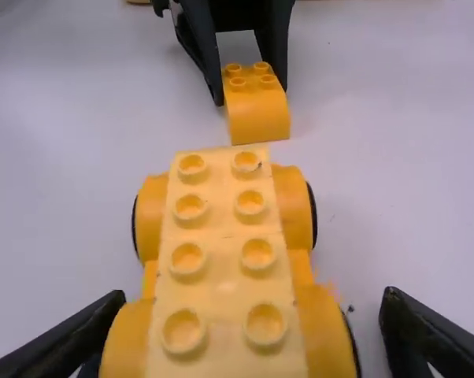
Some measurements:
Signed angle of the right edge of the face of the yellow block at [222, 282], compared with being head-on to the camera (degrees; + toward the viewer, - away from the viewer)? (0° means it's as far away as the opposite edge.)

5

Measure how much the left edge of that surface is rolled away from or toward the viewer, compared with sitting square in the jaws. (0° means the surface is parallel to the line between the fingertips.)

0 degrees

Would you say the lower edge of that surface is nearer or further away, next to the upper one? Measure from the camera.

nearer

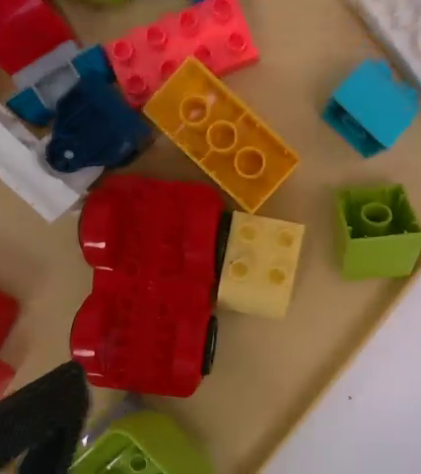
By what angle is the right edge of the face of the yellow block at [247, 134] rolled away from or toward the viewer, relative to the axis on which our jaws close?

1 degree away

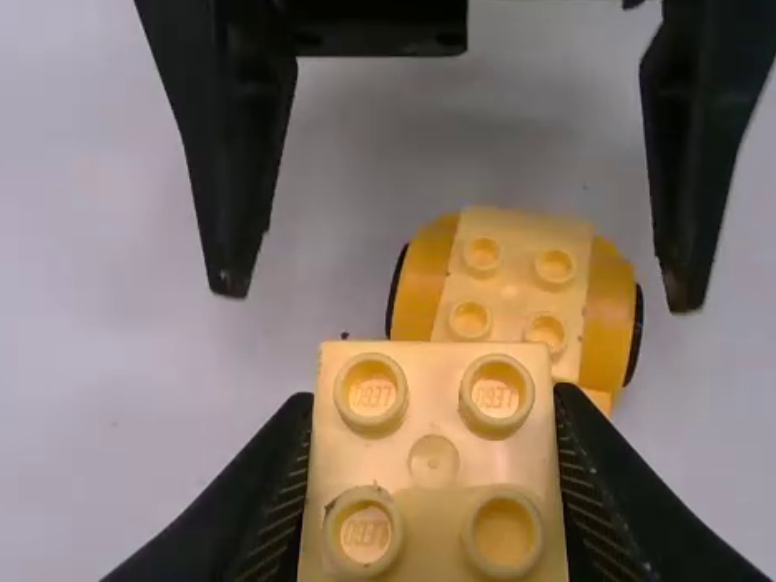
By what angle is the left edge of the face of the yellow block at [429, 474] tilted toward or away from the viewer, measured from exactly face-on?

2 degrees away

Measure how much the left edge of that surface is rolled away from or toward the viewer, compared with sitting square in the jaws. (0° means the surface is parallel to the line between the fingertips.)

1 degree away

